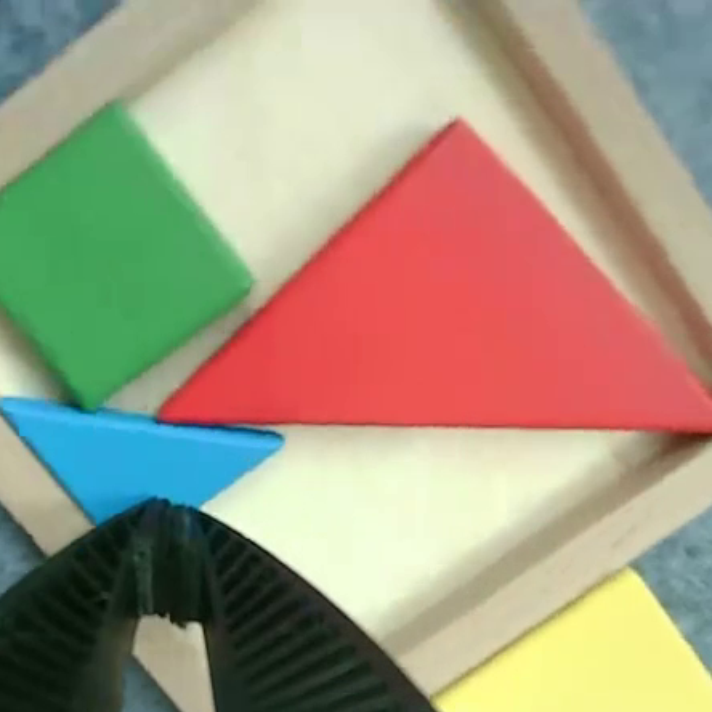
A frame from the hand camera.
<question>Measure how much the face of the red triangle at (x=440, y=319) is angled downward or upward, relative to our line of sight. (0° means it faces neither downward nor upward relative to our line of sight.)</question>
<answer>Down by 5 deg</answer>
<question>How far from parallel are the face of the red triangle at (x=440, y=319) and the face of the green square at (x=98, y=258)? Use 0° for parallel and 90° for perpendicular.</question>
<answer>2 deg</answer>
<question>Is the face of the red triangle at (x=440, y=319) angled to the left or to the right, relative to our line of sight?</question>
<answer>Right</answer>
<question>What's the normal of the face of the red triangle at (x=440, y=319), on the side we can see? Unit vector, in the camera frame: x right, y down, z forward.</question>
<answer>[0.18, 0.13, -0.98]</answer>
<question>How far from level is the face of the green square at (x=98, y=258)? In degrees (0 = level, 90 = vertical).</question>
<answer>3 deg</answer>
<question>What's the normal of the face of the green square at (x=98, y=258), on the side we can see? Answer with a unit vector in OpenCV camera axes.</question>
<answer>[0.15, 0.11, -0.98]</answer>
